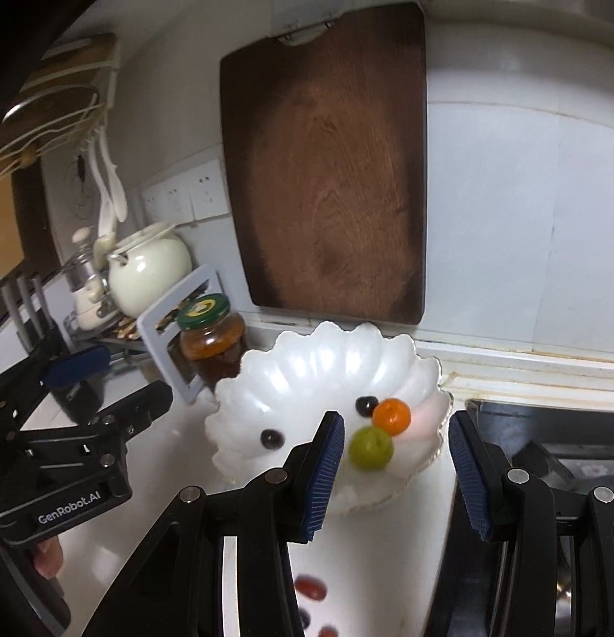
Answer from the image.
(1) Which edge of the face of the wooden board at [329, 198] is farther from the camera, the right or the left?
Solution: the left edge
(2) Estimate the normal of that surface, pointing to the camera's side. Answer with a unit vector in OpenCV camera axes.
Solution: [-0.48, 0.52, -0.71]
